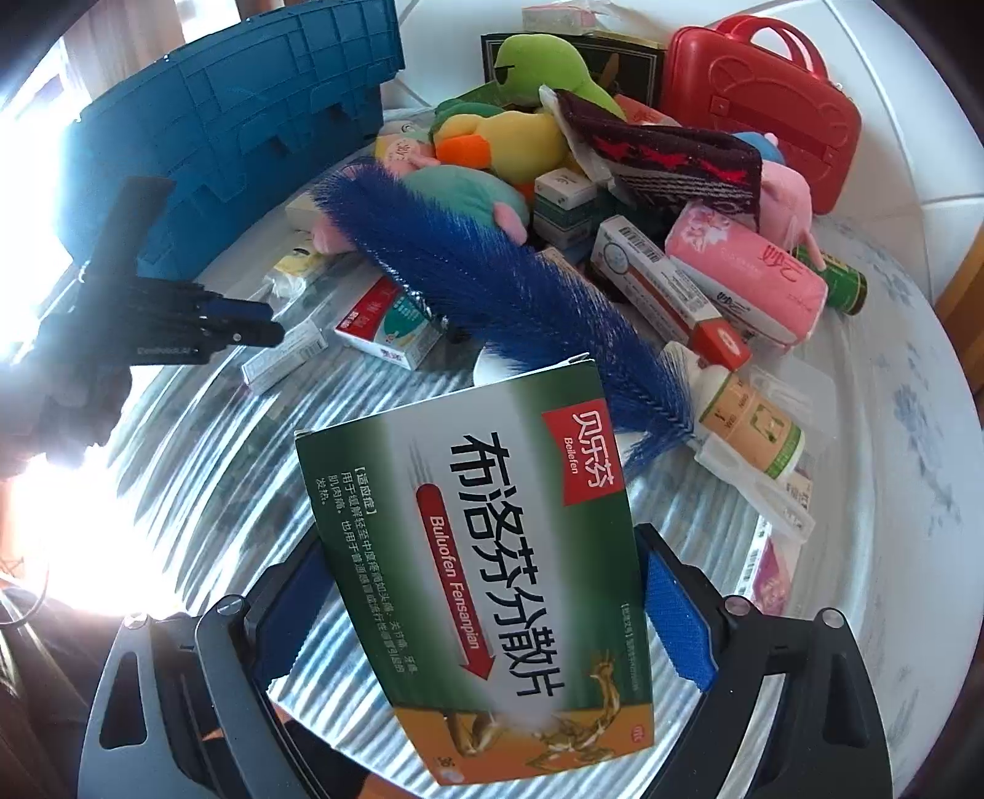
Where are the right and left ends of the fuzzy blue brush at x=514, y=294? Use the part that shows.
x=696, y=428 and x=316, y=186
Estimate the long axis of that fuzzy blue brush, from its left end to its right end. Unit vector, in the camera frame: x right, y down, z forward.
x=0.74, y=0.60, z=-0.32
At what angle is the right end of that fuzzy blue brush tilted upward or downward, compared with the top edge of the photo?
Downward by 32°.
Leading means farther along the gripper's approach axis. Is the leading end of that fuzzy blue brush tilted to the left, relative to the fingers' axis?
Yes.
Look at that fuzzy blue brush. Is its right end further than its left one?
No.
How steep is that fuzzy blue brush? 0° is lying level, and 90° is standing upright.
5°.
